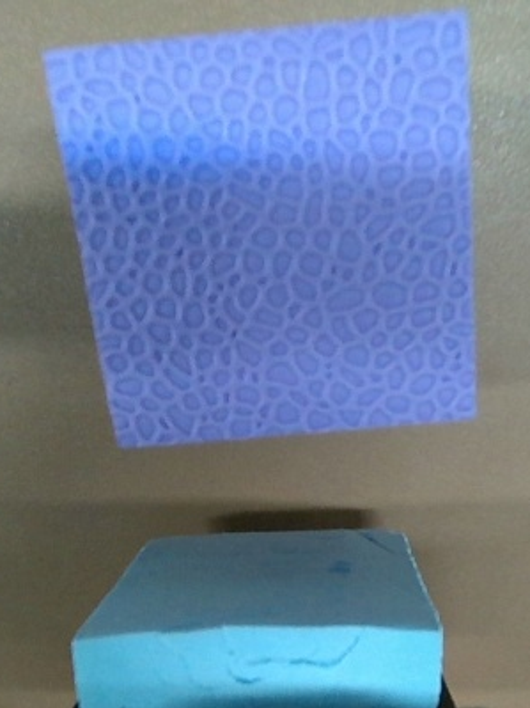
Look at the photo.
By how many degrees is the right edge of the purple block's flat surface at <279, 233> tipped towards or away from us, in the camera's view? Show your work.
Normal (right, down, forward): x=-0.09, y=0.22, z=-0.97
Result: towards us by 4°

